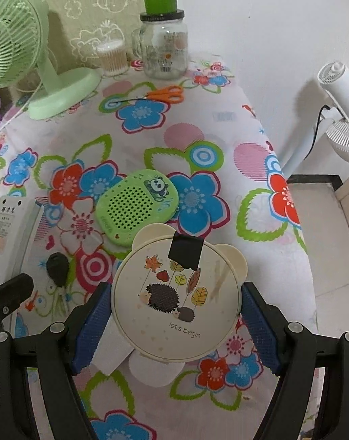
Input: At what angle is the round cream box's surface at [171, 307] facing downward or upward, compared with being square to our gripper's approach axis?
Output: 31 deg upward
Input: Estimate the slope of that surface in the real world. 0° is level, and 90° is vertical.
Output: 3 deg
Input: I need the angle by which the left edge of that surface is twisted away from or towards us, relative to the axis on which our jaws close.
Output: 2 deg away from us
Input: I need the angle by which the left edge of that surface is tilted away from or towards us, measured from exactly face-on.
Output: 3 deg away from us
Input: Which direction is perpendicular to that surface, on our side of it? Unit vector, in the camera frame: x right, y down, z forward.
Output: (-0.03, -0.33, -0.94)
